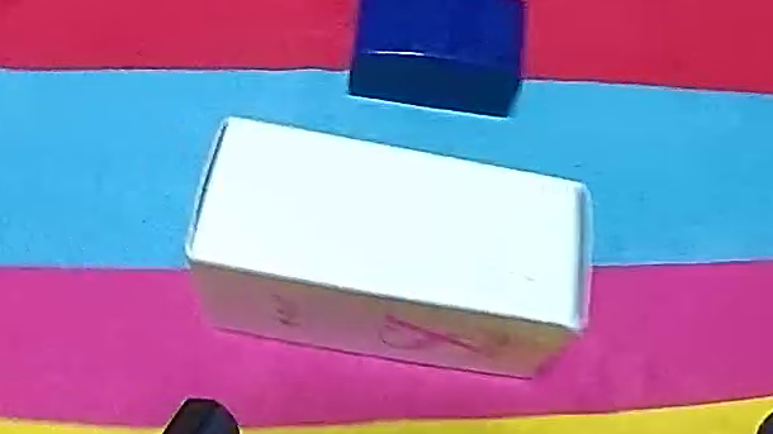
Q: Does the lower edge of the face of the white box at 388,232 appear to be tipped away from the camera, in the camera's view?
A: No.
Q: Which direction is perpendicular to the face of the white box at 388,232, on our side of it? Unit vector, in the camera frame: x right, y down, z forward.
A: (0.10, -0.44, -0.89)
